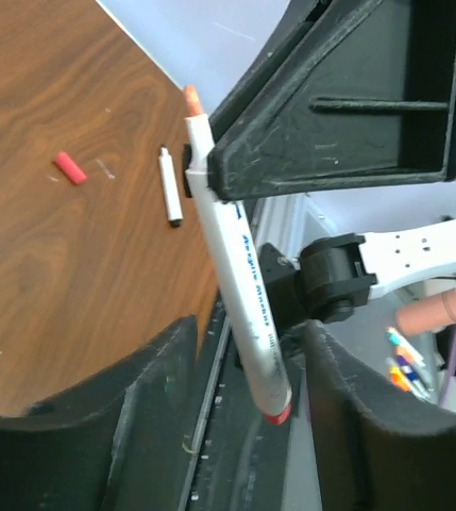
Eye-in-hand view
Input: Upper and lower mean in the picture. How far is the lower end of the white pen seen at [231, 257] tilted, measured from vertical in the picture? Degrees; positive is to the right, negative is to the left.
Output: 17
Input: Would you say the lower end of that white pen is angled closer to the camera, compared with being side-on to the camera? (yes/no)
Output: no
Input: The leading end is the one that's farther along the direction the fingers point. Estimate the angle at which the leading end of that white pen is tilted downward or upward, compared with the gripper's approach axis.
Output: upward by 67 deg
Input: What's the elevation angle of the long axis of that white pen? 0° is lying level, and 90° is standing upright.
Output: 24 deg
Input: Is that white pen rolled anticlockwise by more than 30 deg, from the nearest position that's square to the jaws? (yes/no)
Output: no
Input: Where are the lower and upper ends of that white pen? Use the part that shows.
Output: [282, 423] and [180, 88]
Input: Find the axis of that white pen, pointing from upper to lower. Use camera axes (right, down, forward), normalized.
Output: x=0.27, y=0.88, z=0.39
